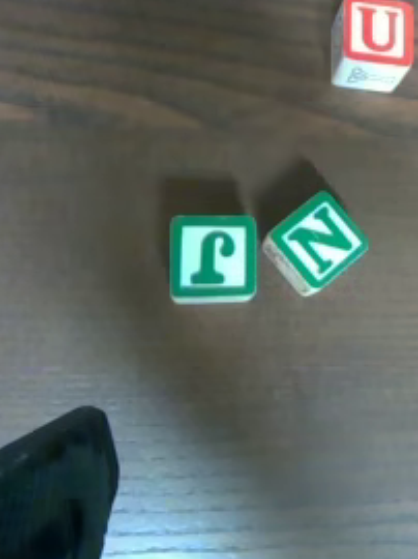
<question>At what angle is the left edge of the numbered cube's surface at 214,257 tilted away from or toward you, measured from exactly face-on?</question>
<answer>0 degrees</answer>
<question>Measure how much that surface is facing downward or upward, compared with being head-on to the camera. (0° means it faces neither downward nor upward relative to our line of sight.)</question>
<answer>upward by 7 degrees</answer>
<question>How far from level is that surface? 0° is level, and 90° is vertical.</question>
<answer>1 degree</answer>
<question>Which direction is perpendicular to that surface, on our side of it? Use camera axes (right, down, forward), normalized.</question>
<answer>x=-0.01, y=-0.09, z=-1.00</answer>
